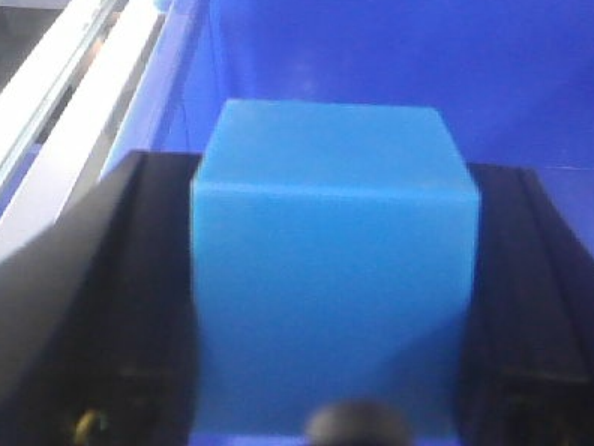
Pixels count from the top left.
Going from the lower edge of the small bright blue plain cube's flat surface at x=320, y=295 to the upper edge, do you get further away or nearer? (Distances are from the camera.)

nearer

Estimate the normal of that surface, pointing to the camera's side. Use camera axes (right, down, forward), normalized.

(-0.09, 0.49, -0.87)

